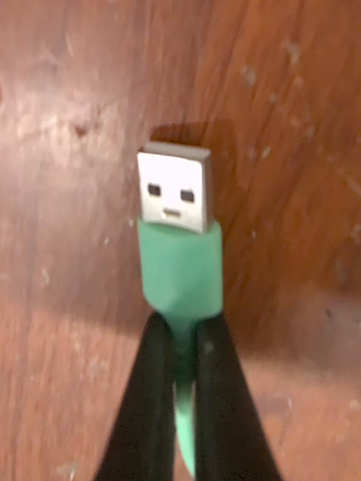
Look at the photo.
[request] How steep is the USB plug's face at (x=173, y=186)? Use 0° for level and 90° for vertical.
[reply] 8°
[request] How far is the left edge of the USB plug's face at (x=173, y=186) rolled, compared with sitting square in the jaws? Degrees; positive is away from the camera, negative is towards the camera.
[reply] 17
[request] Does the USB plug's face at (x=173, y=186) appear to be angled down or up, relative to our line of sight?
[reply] Down
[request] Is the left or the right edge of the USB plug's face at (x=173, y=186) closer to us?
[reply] Right
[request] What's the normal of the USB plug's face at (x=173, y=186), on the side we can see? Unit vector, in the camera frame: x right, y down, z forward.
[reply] [-0.29, 0.58, -0.76]
